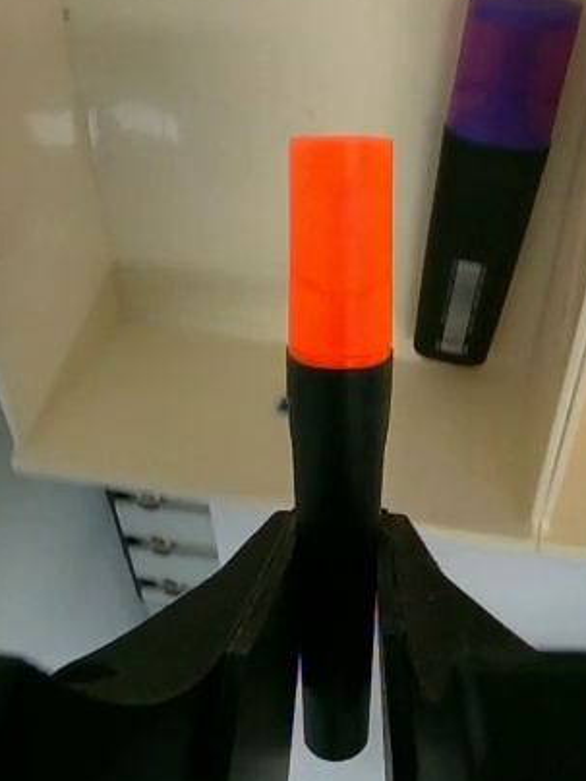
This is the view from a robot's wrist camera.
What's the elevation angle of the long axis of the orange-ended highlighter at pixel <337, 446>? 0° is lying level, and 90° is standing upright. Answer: 11°
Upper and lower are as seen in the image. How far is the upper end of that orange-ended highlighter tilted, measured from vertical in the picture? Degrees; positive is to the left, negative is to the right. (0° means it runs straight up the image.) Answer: -1
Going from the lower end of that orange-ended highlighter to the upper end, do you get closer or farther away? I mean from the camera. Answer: closer
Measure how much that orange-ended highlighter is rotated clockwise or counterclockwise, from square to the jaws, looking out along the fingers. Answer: CW by 2°
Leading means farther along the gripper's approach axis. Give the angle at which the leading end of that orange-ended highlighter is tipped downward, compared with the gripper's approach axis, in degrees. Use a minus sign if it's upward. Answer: -69
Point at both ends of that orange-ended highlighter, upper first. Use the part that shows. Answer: <341, 136> and <333, 758>
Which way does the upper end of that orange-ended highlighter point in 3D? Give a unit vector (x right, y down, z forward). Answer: [-0.01, -0.90, -0.43]
